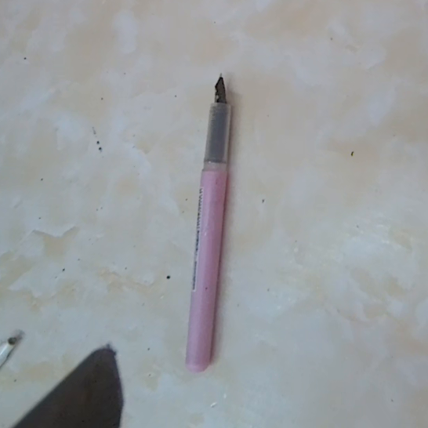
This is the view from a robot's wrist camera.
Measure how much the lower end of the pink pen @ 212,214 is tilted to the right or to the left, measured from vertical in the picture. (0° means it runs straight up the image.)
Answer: 5° to the left.
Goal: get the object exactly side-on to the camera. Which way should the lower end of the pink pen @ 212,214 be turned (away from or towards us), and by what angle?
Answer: Turn it 2° away from us.
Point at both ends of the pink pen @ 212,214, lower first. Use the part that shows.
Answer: 198,371 and 224,76
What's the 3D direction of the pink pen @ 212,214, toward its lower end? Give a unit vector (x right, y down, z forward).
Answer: (-0.07, 1.00, -0.04)
